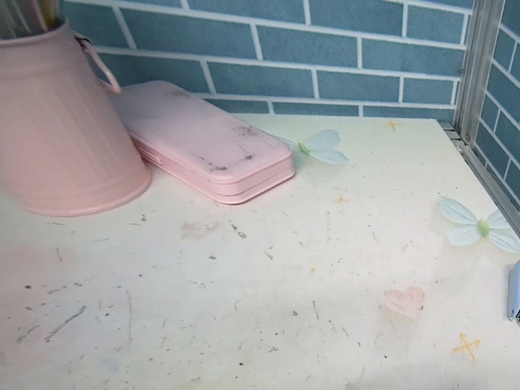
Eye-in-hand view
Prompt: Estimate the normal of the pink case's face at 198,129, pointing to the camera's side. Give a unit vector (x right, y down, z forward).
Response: x=-0.18, y=-0.80, z=-0.57

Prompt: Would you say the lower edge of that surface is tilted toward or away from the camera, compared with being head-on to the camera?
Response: Toward.

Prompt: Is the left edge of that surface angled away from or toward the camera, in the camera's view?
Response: Away.

